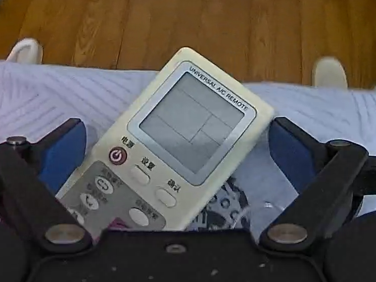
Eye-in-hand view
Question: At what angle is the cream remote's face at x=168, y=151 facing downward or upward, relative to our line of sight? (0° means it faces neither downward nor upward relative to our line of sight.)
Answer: 7° up.

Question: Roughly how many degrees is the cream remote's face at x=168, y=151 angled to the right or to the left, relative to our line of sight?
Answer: 8° left.

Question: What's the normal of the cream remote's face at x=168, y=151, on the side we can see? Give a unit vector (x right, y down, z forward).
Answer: x=-0.09, y=-0.15, z=-0.98

